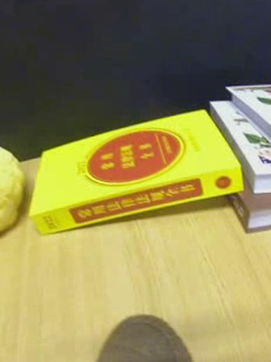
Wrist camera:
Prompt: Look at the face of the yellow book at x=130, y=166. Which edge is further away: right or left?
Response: left

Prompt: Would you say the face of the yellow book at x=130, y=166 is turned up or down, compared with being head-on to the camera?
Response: up

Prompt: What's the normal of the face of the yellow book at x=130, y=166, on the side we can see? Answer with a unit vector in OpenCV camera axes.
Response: [-0.28, -0.78, -0.56]

